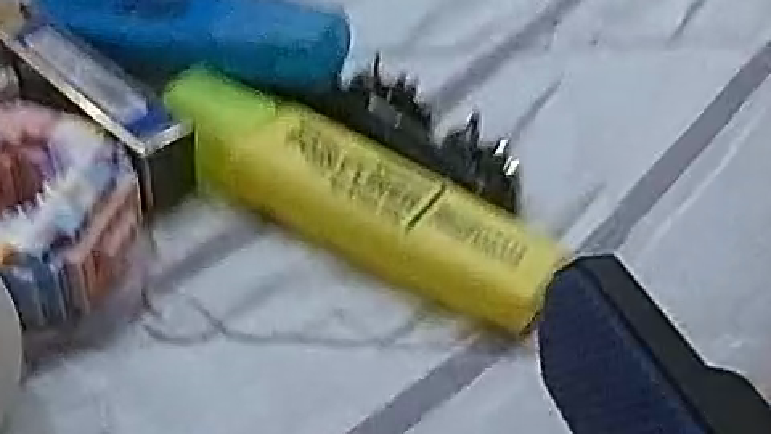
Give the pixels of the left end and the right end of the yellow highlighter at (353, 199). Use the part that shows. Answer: (160, 98) and (546, 297)
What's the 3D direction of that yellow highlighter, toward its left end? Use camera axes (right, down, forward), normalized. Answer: [-0.84, -0.44, 0.33]
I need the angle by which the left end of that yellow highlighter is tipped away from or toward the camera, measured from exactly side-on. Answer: 23 degrees away
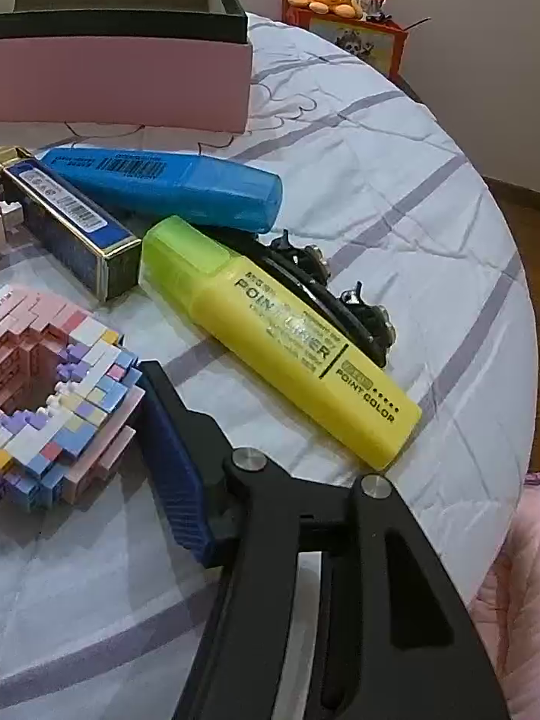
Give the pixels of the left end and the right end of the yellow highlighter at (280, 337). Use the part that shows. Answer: (146, 234) and (404, 445)
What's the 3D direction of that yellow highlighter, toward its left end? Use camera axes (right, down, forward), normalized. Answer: [-0.76, -0.62, 0.19]
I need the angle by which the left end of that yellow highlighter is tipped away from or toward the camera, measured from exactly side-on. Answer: 13 degrees away
